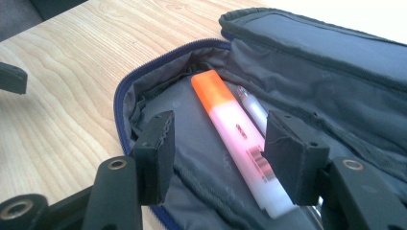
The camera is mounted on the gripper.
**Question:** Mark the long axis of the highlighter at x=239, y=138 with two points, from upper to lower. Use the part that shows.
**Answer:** x=201, y=71 and x=282, y=215

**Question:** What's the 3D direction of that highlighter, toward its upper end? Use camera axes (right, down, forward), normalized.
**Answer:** x=-0.36, y=-0.75, z=0.56

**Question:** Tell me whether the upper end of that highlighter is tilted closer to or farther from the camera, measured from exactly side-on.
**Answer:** Farther.

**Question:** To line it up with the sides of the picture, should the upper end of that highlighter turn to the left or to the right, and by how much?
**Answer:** Turn it 29° right.

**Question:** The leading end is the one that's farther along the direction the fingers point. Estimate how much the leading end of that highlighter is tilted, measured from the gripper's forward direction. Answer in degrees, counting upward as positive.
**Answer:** 35

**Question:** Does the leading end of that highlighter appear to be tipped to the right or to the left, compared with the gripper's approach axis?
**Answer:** Left.

